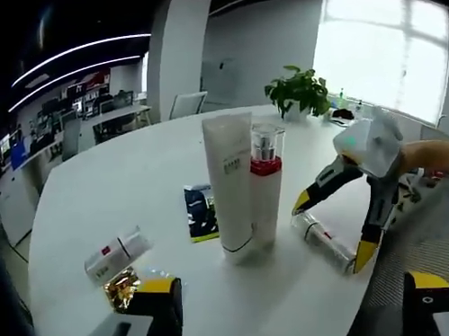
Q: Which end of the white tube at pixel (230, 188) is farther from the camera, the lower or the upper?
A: lower
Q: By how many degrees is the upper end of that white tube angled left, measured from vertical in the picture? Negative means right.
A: 6
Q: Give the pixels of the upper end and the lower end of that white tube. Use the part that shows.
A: (226, 114) and (240, 261)
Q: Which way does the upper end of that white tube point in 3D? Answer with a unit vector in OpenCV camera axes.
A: x=-0.09, y=-0.91, z=-0.40
